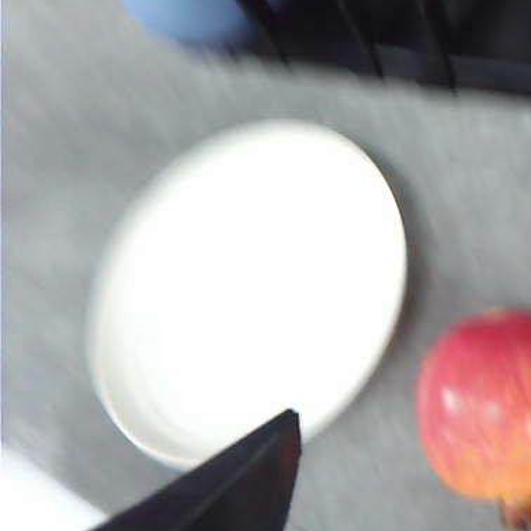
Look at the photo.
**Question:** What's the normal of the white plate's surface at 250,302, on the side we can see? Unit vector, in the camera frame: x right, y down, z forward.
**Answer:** [-0.57, -0.35, -0.75]

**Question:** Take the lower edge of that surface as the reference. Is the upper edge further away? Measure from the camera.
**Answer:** Yes

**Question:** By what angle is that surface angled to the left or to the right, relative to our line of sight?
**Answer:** To the left by 38 deg

